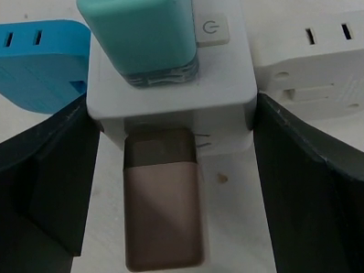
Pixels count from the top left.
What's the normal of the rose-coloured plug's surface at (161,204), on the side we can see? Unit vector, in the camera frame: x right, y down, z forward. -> x=-0.08, y=-0.22, z=-0.97
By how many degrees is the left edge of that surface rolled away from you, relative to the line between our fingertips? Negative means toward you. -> 5
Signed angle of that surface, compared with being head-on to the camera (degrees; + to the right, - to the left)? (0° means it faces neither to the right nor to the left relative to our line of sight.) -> -7
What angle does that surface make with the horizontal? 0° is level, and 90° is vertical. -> 15 deg
